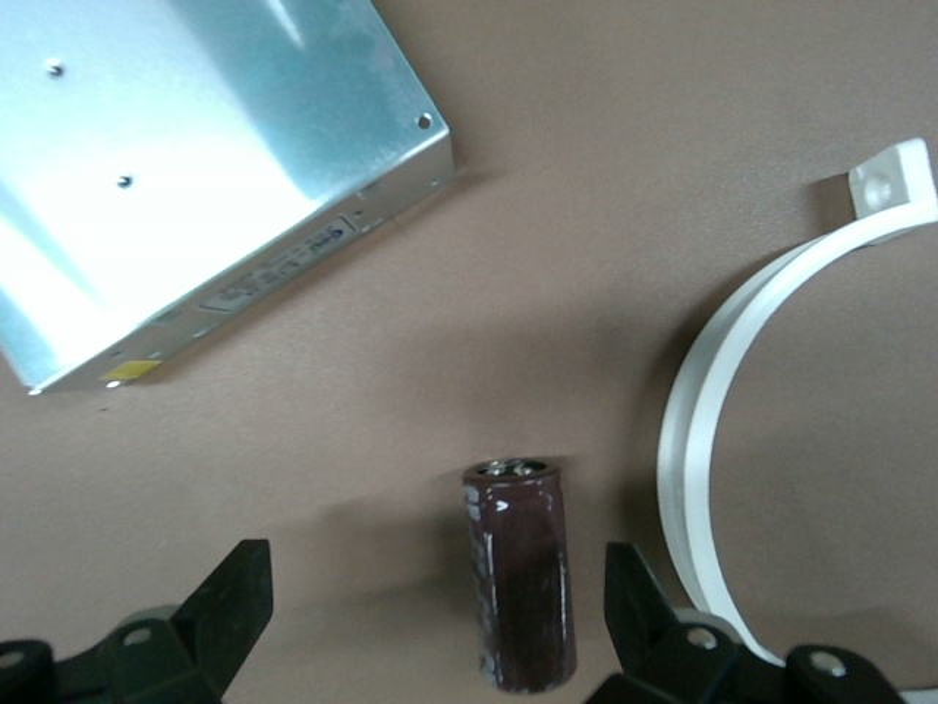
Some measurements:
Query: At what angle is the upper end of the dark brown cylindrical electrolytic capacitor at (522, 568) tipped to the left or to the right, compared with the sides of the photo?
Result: left by 3 deg
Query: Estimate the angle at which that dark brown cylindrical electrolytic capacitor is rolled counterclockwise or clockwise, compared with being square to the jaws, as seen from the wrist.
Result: CCW by 2 deg
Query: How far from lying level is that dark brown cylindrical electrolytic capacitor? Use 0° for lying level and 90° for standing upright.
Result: 1 deg
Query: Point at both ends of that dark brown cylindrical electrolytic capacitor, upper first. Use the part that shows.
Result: (516, 459) and (529, 692)
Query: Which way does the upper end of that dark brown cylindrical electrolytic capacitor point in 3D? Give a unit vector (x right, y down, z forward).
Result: (-0.06, -1.00, 0.02)
